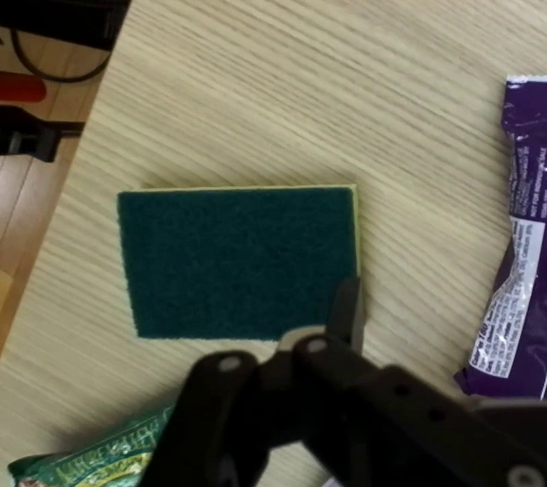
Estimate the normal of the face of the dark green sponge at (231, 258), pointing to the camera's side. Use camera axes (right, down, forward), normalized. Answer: x=-0.36, y=0.19, z=-0.91
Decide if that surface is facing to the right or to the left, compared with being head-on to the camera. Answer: Left.
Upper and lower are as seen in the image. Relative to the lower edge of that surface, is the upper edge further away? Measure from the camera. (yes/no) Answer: No.
